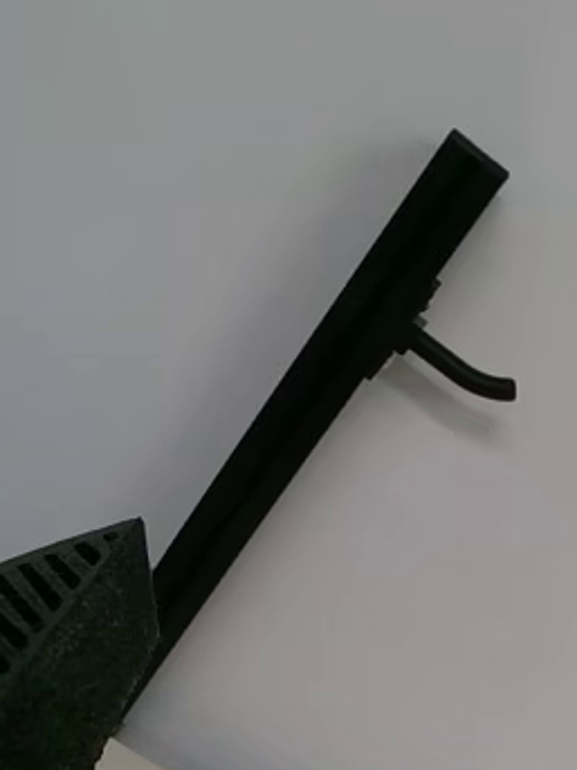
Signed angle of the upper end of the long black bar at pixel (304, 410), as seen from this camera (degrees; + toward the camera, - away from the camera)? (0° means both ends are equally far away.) 21
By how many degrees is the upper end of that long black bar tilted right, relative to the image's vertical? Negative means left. 35
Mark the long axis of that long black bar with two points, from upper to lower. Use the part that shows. (485, 154) and (125, 666)
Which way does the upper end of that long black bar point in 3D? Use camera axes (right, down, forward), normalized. (0.54, -0.78, -0.30)
